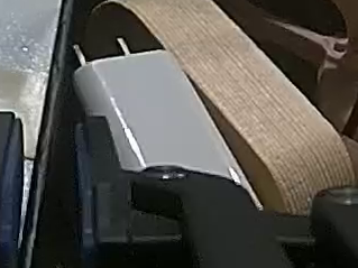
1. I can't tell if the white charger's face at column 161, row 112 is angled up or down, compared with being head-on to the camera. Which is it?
Up
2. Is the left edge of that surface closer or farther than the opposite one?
Closer
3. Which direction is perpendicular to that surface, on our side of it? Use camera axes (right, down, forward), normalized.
[0.26, -0.64, -0.72]
